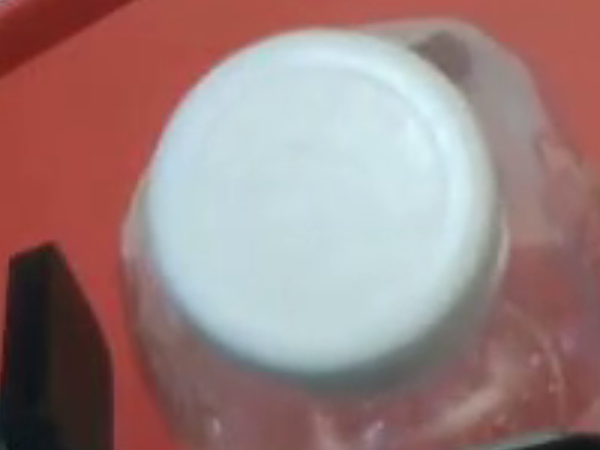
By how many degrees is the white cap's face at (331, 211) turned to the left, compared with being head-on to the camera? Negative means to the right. 7
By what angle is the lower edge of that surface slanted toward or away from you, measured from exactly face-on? toward me by 10 degrees
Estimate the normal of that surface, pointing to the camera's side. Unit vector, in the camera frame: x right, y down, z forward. [-0.14, -0.16, -0.98]
